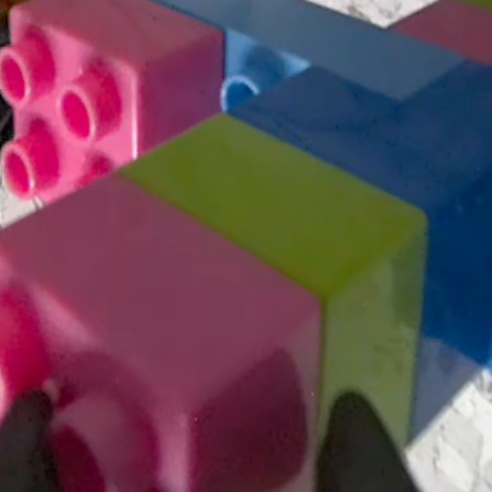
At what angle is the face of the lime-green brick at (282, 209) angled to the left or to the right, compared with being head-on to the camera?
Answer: 5 deg to the right
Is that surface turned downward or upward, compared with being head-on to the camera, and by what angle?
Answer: 57 deg upward
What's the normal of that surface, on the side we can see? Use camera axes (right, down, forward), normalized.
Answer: [0.04, -0.82, -0.57]
